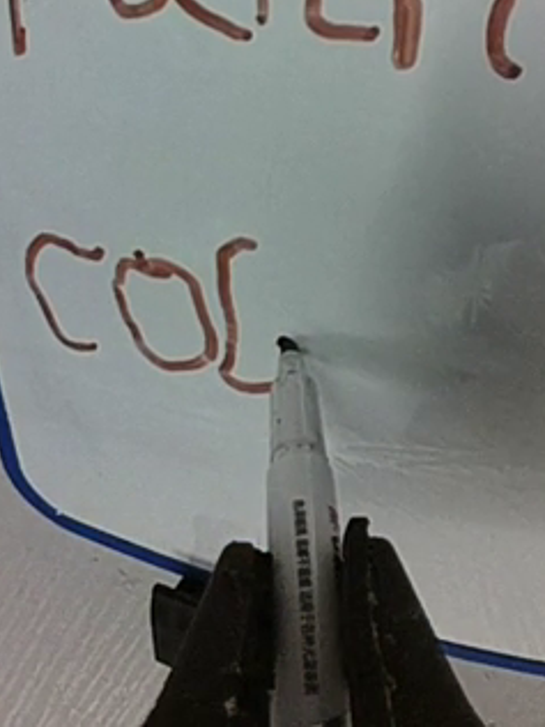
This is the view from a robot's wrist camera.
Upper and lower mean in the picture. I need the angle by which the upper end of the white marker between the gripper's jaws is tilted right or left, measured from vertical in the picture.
Left by 4°.
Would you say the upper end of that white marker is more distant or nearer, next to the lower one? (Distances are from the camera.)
More distant.
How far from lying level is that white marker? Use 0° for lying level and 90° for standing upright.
35°.
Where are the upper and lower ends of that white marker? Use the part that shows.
(x=292, y=336) and (x=317, y=725)
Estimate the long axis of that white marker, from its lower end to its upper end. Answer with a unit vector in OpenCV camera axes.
(-0.01, -0.58, 0.81)
